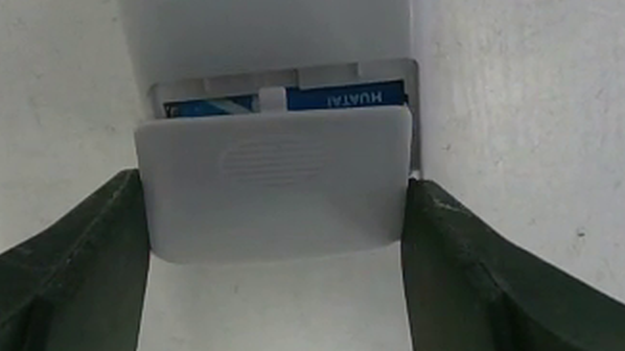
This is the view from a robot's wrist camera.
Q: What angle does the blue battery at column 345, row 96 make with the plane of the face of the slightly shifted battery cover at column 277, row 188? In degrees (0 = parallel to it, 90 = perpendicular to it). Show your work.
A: Ends: right column 405, row 92; left column 286, row 101
Axis, left to right (right, down, forward): [0.99, -0.08, 0.09]
Other normal: [0.06, 0.52, -0.85]
Result: 4°
